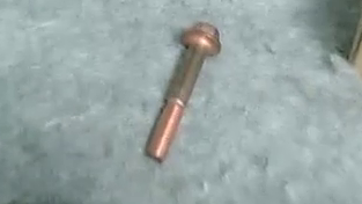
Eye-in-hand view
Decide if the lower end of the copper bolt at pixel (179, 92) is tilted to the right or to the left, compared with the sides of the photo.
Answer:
left
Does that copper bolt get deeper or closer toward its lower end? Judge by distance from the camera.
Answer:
closer
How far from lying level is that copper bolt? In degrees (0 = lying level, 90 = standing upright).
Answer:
2 degrees
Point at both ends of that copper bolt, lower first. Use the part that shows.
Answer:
(153, 159) and (207, 23)
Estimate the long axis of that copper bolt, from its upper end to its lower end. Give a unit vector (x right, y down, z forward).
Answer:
[-0.30, 0.77, -0.56]
